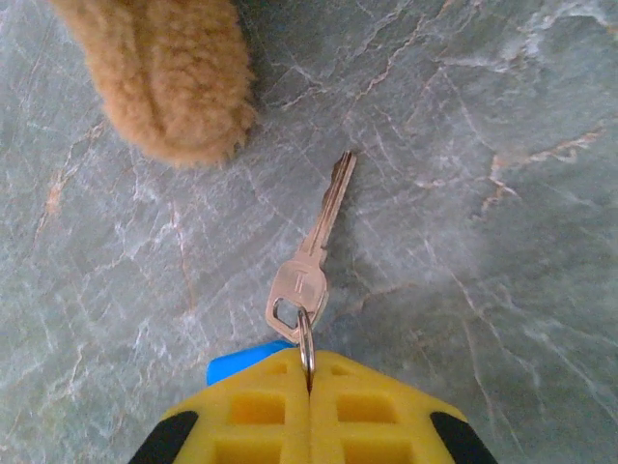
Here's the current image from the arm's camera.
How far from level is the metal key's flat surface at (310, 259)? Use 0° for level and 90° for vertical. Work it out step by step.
Normal (right, down, forward): (-0.57, -0.28, -0.77)
Up: (-0.49, 0.03, -0.87)
Result: 19°
